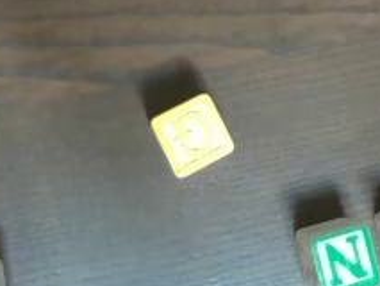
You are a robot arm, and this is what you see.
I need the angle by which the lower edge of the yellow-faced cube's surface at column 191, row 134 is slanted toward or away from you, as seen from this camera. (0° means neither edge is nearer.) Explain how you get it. Normal (right, down, forward): (0.09, 0.01, -1.00)
Result: 0 deg
